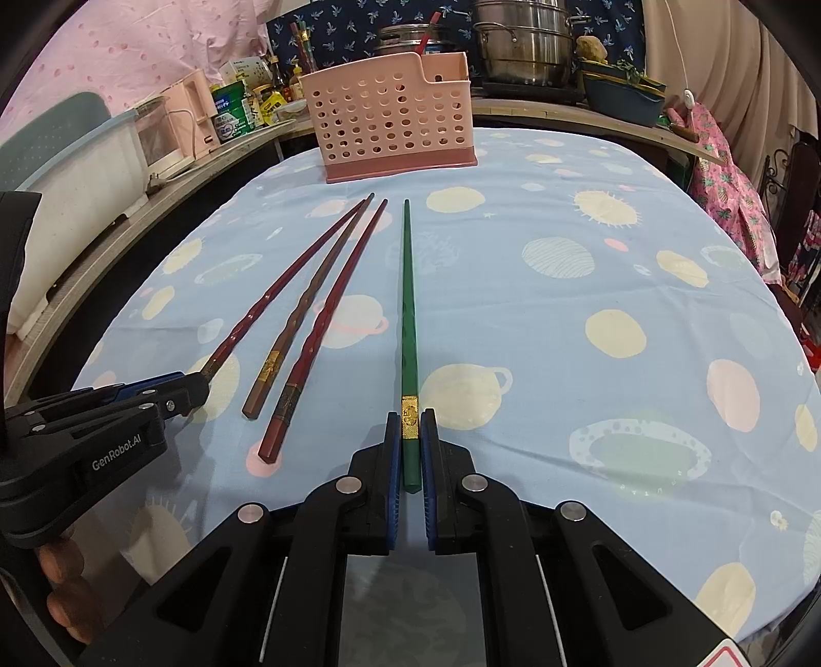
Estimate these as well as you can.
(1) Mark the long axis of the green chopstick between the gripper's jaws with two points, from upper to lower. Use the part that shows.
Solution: x=406, y=199 and x=412, y=493
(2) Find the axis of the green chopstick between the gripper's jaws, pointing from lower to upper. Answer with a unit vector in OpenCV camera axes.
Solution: [-0.02, -0.72, 0.70]
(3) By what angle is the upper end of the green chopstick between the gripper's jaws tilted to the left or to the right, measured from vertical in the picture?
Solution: left by 1°
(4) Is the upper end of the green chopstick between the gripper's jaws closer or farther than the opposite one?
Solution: farther
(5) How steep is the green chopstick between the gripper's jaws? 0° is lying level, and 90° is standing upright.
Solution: 2°
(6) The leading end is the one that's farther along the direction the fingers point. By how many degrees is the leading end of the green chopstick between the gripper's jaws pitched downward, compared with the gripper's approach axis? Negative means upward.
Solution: -33
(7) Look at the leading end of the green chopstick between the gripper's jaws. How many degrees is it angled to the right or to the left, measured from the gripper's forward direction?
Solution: left by 1°
